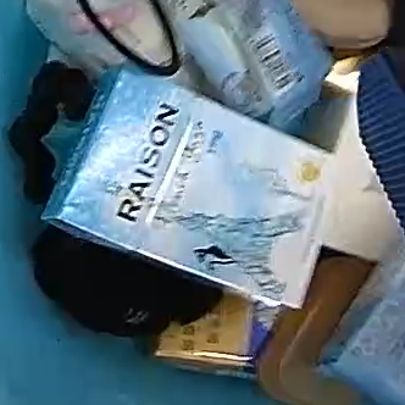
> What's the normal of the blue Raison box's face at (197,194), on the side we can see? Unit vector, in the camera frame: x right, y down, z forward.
x=0.41, y=0.00, z=-0.91
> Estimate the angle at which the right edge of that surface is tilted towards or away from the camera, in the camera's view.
24 degrees away from the camera.
